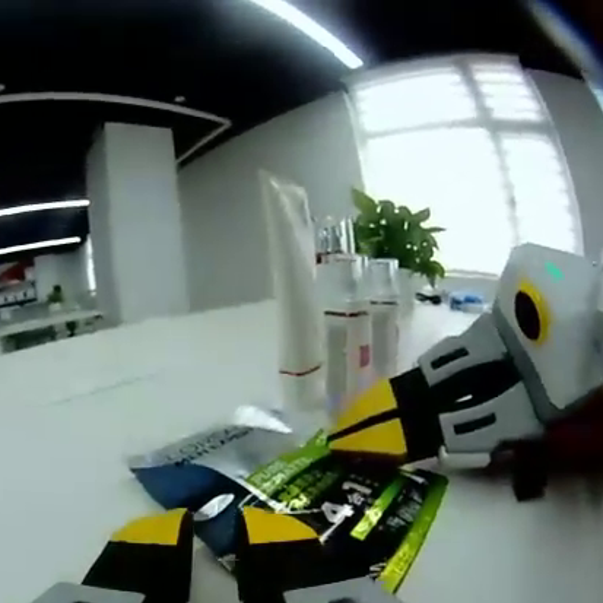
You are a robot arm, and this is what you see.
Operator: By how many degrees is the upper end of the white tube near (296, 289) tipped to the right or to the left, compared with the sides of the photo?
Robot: left by 6 degrees
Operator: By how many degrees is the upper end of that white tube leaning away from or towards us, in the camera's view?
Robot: towards by 1 degree
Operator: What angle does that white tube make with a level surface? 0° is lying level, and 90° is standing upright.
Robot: 88 degrees
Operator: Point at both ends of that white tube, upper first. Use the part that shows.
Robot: (279, 169) and (303, 411)
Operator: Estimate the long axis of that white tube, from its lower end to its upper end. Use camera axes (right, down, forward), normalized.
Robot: (-0.08, -1.00, -0.06)
